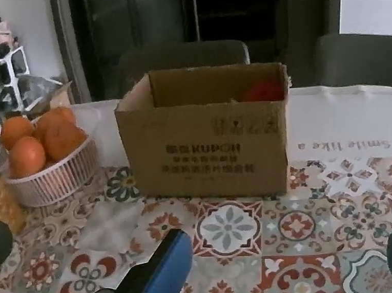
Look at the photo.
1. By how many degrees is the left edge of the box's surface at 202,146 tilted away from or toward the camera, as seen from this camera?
13° away from the camera
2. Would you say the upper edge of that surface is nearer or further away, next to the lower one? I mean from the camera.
nearer
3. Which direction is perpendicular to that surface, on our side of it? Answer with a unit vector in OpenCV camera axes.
[-0.21, 0.57, -0.80]
